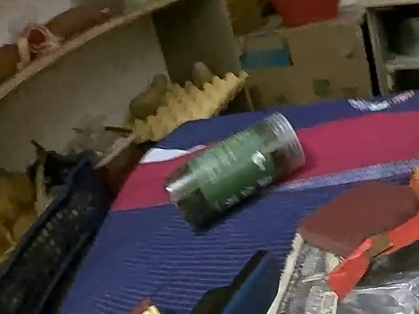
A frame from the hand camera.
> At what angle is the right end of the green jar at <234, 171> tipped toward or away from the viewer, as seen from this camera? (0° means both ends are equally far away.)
5° away
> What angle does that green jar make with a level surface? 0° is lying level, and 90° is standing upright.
1°
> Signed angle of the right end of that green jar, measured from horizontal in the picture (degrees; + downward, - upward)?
-32
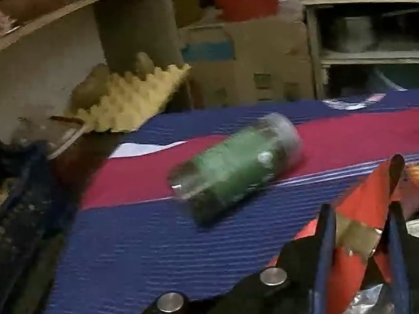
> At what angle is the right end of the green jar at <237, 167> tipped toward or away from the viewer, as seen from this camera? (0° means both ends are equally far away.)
19° away
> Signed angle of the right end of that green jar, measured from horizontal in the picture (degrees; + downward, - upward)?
-35
